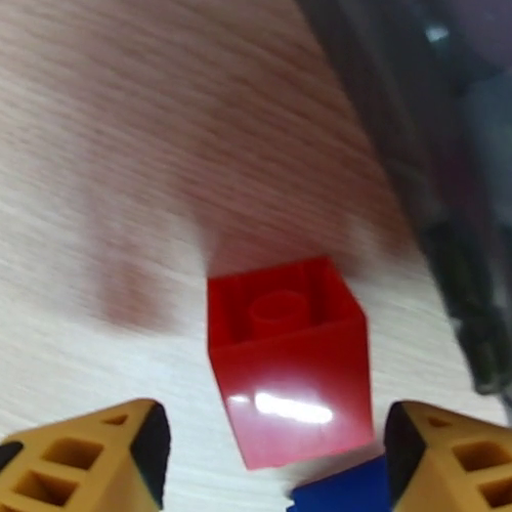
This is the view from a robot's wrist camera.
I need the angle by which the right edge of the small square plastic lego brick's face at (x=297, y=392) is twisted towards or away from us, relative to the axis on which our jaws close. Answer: 7° away from us.
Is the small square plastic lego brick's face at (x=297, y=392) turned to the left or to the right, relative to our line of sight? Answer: To the right.
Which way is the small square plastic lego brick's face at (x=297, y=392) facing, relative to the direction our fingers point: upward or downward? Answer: Upward.
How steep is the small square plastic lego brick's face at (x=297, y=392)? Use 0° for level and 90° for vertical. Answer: 2°.
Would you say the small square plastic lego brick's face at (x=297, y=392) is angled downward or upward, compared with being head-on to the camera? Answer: Downward.
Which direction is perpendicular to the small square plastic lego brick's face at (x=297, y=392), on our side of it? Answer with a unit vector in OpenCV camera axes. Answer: [0.09, 0.36, -0.93]
